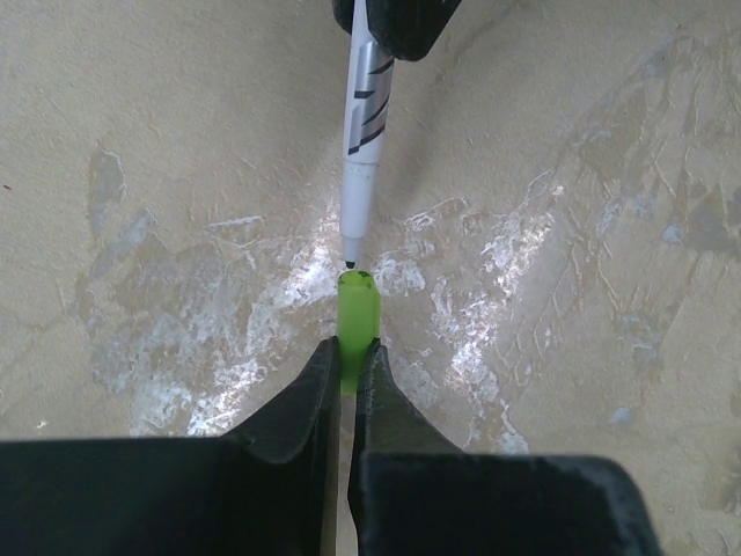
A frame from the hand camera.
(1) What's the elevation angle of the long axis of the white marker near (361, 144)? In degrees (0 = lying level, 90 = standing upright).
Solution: 36°
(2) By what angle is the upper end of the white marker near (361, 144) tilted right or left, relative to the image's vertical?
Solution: 5° right
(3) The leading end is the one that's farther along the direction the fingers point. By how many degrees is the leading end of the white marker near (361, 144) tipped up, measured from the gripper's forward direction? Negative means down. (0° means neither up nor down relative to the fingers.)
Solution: 75
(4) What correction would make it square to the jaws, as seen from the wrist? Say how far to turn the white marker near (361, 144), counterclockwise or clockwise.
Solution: Turn it 6° counterclockwise
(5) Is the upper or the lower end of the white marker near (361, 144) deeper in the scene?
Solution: The lower end
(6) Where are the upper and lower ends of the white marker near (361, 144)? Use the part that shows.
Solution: (374, 1) and (350, 268)
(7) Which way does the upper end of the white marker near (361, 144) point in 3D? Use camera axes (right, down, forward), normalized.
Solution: x=0.10, y=-0.84, z=-0.54
